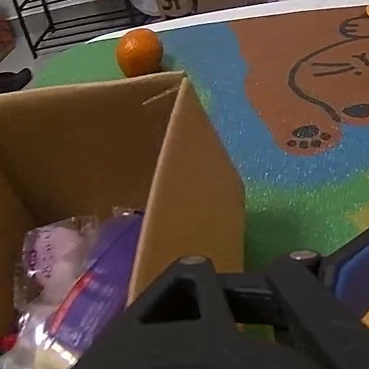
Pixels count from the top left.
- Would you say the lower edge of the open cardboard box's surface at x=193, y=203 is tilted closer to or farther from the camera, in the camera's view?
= closer
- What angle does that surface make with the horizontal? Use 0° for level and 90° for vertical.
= 83 deg
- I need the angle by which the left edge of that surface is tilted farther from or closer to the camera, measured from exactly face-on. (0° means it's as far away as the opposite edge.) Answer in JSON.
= {"direction": "closer", "degrees": 62}
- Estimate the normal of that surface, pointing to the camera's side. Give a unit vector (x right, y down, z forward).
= x=0.86, y=-0.18, z=-0.47
